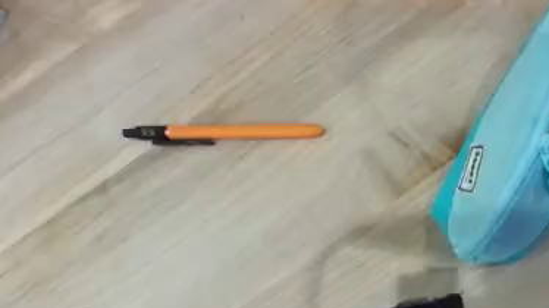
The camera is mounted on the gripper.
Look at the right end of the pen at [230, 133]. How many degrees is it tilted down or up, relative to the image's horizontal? 2 degrees up.
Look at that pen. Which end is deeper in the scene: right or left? Left.
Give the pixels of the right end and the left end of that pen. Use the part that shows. [323, 130] and [124, 136]
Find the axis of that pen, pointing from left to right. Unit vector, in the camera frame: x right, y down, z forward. (0.95, -0.06, -0.29)
